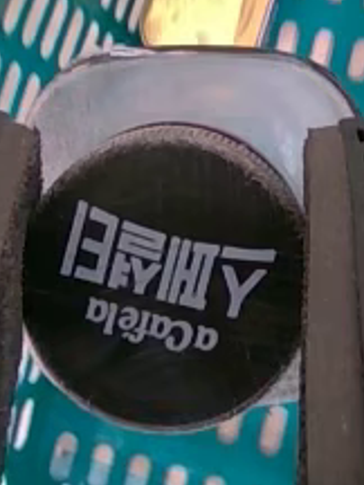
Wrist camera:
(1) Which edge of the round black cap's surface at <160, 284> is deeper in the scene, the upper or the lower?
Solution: lower
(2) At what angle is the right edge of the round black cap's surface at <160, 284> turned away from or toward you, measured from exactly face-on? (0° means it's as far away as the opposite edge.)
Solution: 9° toward
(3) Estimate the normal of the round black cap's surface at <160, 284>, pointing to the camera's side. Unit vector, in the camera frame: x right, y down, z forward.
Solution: (-0.12, 0.21, -0.97)
